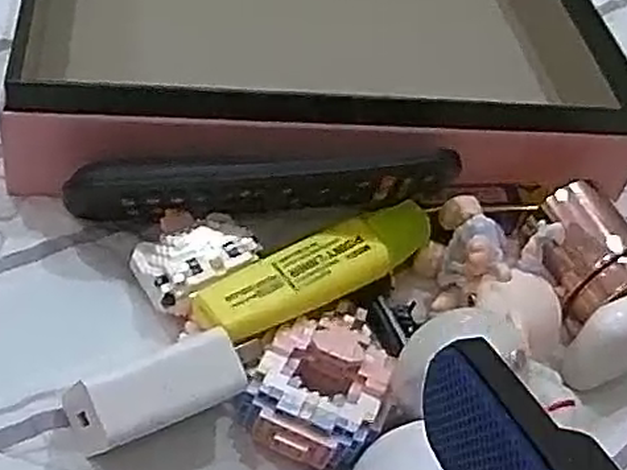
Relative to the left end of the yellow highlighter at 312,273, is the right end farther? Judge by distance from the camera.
Yes.
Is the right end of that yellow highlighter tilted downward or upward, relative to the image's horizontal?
Up.
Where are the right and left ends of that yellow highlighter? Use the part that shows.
428,217 and 194,326
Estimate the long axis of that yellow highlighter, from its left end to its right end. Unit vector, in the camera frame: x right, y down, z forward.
x=0.76, y=-0.32, z=0.56
